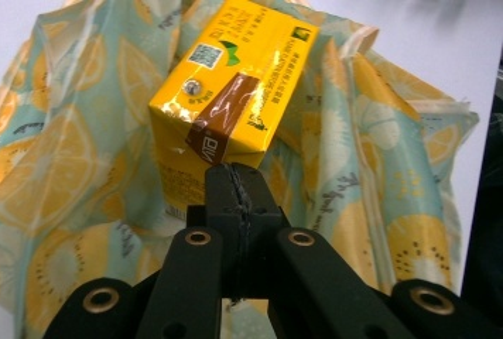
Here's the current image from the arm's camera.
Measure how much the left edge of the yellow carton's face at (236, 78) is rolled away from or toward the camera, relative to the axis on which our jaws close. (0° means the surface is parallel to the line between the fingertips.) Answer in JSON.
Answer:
{"direction": "toward", "degrees": 3}
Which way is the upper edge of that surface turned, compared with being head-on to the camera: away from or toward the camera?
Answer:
away
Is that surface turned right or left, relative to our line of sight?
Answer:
right
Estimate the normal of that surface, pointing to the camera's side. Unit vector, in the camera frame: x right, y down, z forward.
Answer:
x=0.20, y=-0.39, z=-0.90
